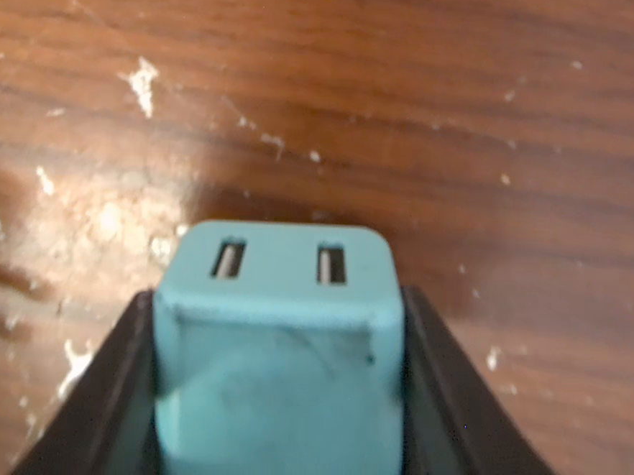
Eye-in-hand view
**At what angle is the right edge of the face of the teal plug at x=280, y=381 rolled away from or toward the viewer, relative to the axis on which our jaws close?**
toward the viewer by 5°

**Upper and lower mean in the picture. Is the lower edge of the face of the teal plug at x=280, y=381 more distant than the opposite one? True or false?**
true

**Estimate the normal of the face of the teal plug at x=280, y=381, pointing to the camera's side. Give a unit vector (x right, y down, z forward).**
[0.03, 0.37, -0.93]

